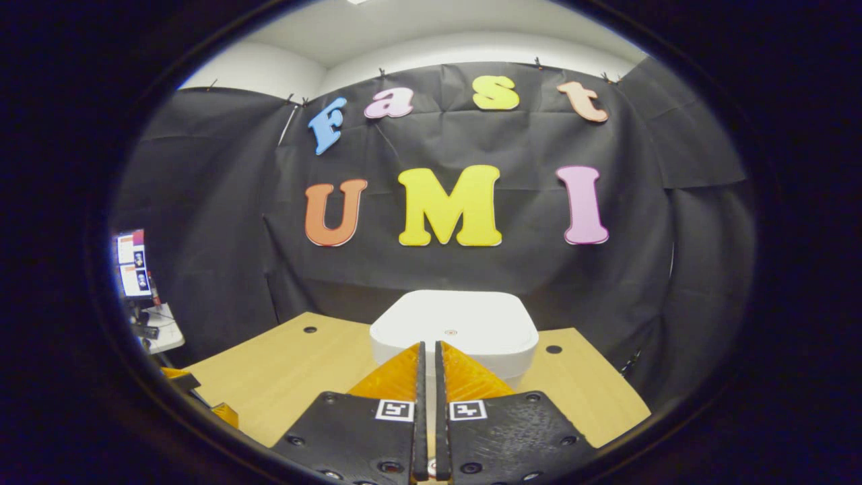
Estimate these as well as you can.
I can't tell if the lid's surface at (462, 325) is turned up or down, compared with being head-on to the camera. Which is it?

Up.

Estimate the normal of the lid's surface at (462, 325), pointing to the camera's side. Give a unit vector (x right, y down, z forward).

(0.00, -1.00, -0.09)

